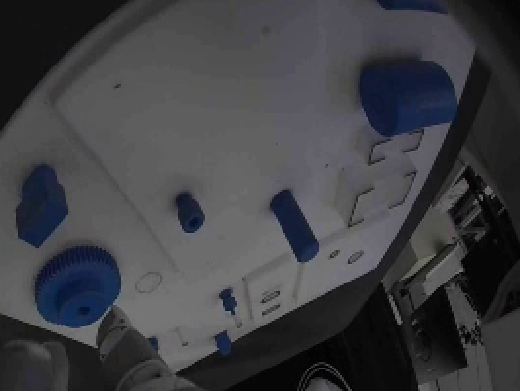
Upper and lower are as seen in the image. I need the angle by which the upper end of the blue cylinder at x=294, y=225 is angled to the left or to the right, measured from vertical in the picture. 27° left.
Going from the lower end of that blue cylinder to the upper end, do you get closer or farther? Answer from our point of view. Farther.
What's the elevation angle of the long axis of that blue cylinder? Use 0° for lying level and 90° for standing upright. 86°.
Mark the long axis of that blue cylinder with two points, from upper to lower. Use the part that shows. x=277, y=193 and x=310, y=259
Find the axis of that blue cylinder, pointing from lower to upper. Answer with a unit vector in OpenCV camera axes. x=-0.48, y=-0.73, z=0.50
